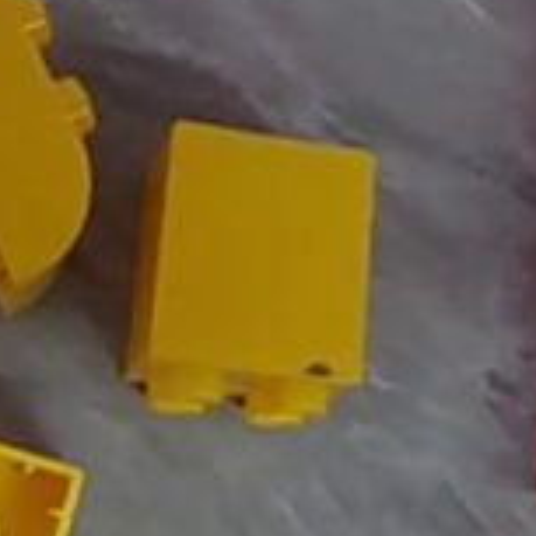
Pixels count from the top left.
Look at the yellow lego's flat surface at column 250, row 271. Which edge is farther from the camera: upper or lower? Upper
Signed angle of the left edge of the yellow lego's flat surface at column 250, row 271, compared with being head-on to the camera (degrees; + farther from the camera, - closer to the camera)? -12
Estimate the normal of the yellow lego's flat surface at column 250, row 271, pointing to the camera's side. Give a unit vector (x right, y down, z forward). (0.21, -0.20, -0.96)
